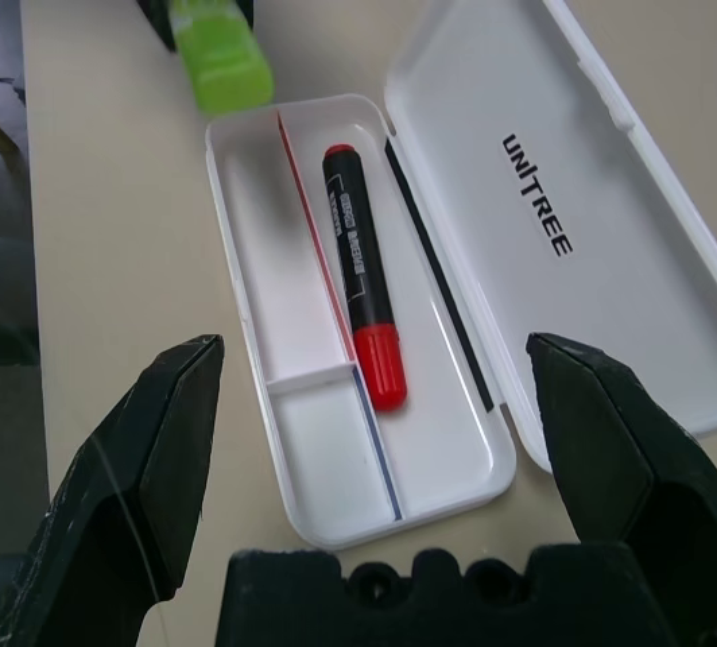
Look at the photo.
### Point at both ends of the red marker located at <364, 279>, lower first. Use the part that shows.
<389, 411> and <338, 144>

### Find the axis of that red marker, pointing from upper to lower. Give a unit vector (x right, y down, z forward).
x=0.16, y=0.92, z=-0.36

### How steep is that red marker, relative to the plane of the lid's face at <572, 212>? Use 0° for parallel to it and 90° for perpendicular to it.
4°

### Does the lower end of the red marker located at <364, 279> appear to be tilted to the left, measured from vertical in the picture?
no

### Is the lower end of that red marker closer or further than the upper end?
closer

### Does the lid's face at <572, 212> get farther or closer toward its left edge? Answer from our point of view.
farther

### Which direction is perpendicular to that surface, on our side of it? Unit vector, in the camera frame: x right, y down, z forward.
x=-0.86, y=0.03, z=-0.50

